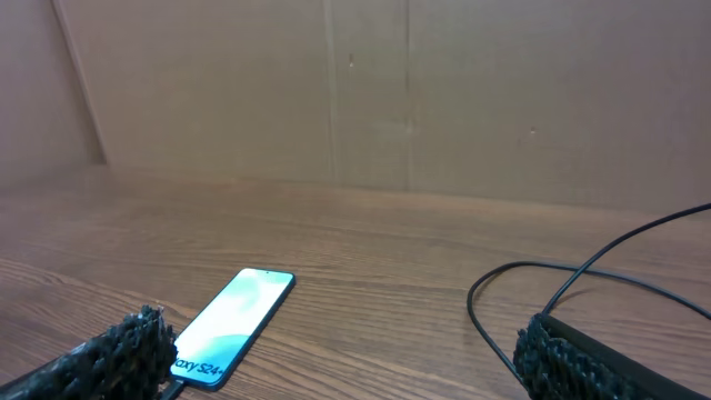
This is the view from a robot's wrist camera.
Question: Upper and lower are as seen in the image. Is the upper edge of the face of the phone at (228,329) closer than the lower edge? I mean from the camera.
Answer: no

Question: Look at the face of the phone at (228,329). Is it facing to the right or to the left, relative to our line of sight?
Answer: left

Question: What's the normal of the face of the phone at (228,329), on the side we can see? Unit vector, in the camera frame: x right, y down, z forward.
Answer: (-0.08, -0.91, -0.41)

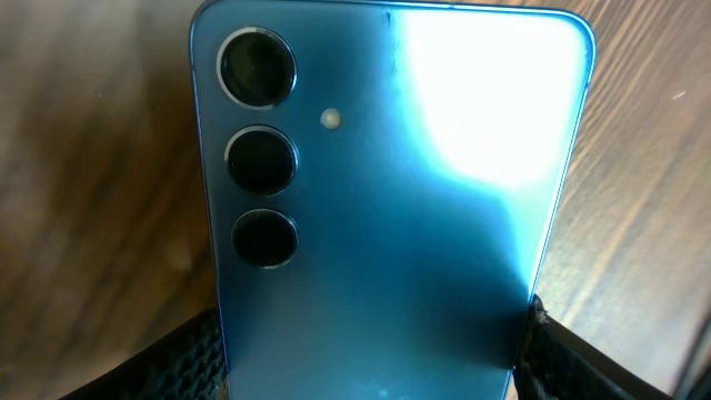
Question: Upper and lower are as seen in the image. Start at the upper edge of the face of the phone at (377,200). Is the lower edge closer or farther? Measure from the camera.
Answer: farther

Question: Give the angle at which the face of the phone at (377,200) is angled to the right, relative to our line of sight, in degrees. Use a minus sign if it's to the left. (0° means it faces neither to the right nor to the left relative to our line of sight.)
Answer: 6

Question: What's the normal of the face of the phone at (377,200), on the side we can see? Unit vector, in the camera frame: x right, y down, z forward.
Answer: (0.04, 0.33, -0.94)

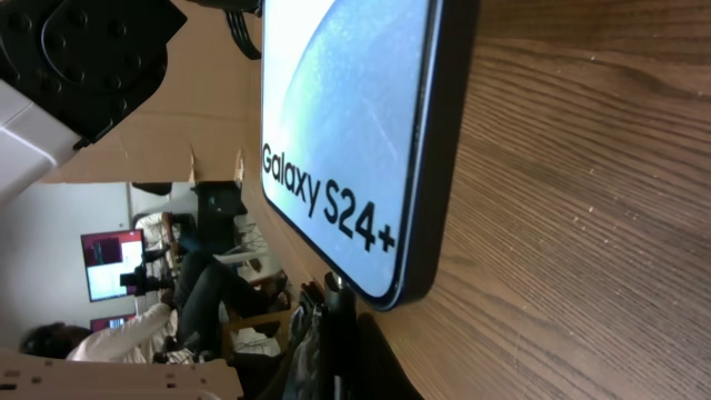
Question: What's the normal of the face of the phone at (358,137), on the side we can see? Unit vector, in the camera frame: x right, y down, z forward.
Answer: (-0.85, 0.07, -0.52)

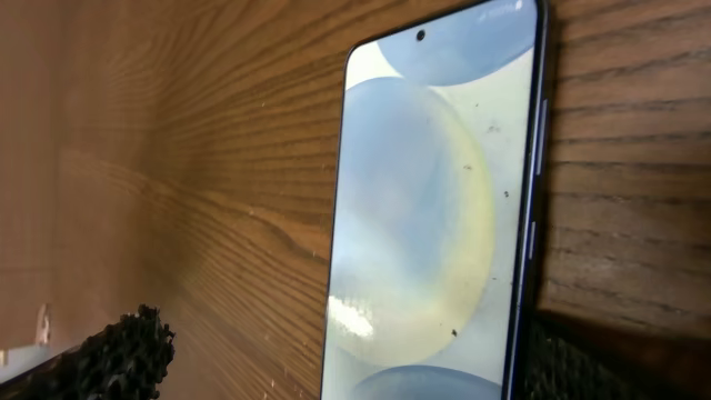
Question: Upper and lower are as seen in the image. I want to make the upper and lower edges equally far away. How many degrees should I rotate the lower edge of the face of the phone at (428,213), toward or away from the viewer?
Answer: 0°

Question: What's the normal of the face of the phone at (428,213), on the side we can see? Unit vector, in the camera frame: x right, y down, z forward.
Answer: (-0.68, -0.02, -0.74)

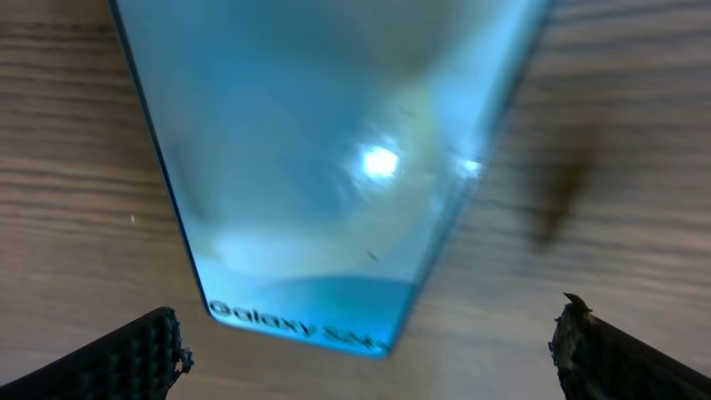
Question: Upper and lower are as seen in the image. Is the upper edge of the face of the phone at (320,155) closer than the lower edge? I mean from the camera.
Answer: yes

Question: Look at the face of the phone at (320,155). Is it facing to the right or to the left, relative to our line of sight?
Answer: left

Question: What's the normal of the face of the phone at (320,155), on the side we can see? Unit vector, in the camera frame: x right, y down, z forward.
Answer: (-0.17, 0.66, -0.73)

